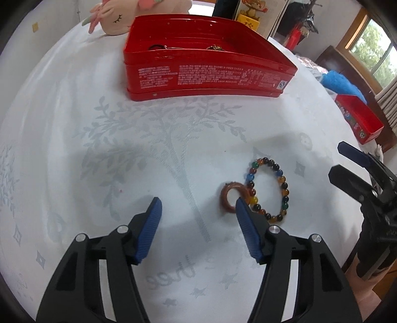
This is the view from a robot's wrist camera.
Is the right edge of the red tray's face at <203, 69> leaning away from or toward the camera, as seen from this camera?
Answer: away from the camera
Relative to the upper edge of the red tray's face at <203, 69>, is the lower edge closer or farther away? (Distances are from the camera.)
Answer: farther away
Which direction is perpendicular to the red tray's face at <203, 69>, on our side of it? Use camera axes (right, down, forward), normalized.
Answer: [0.26, 0.89, -0.38]
